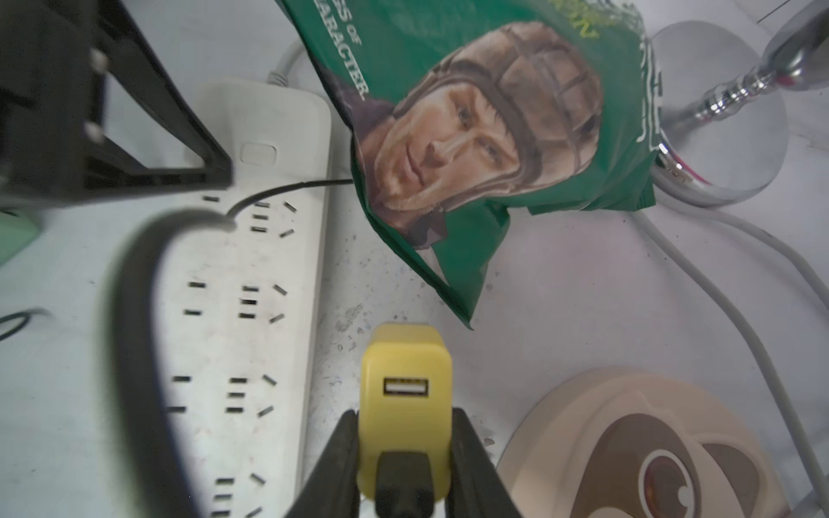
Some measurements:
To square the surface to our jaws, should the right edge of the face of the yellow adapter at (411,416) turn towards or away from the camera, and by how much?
turn it towards the camera by 1°
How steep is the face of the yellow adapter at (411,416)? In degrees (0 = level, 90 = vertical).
10°
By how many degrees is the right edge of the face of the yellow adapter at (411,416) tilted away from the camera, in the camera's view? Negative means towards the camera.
1
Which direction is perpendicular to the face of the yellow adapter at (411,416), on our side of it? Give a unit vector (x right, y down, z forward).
(0.03, -0.11, -0.99)
